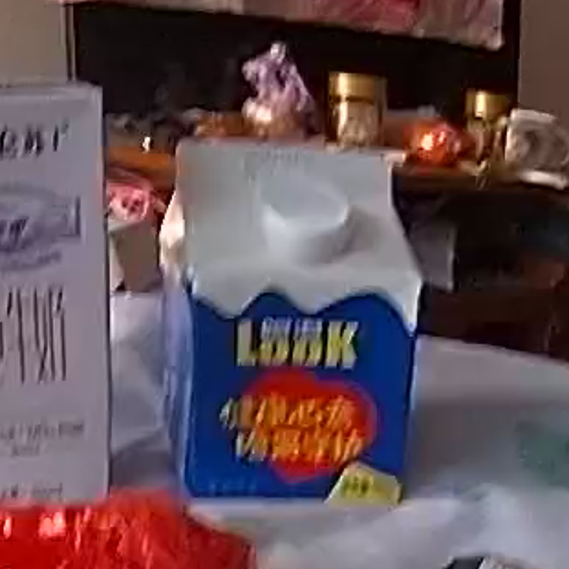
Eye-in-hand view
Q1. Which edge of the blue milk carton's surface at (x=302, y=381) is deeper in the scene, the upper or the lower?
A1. lower

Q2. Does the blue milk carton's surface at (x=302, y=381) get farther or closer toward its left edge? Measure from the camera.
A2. closer

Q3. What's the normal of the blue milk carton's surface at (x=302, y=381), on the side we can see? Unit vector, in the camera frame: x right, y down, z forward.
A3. (0.25, 0.20, -0.95)

